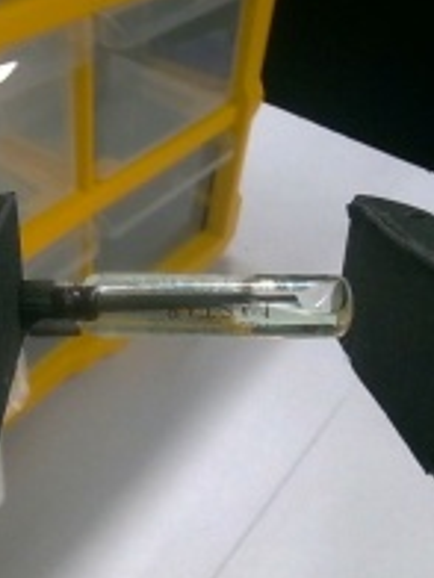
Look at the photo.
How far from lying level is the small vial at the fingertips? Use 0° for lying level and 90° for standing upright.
5 degrees.

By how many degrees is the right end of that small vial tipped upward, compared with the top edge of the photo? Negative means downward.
0

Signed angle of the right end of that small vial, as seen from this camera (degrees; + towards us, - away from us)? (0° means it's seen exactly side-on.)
-2

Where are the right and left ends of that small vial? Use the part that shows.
(x=349, y=307) and (x=27, y=306)

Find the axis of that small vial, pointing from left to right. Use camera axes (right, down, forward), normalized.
[1.00, 0.00, 0.08]

